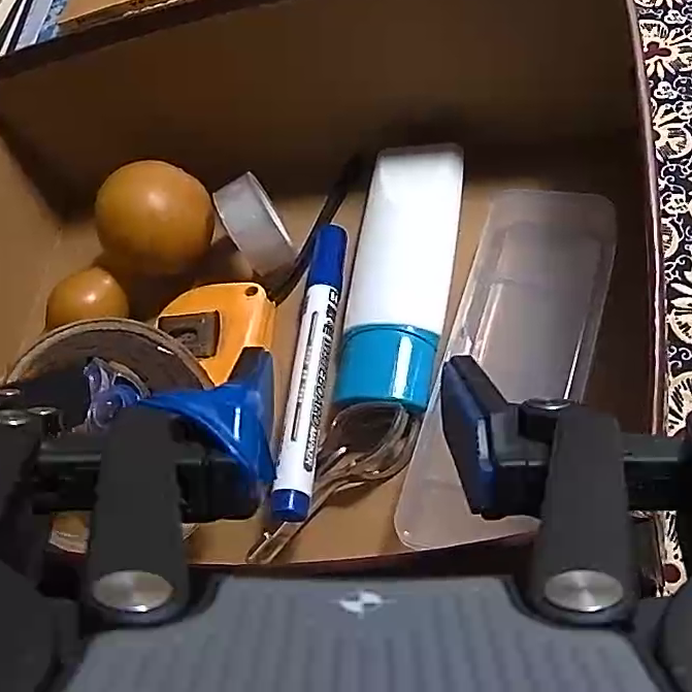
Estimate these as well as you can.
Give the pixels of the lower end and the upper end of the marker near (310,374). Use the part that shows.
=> (289,523) and (332,224)
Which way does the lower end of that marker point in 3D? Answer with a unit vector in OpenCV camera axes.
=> (-0.10, 0.84, -0.54)
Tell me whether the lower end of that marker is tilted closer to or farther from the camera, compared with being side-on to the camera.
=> Closer
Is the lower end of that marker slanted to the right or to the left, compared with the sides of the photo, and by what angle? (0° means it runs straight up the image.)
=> 8° left
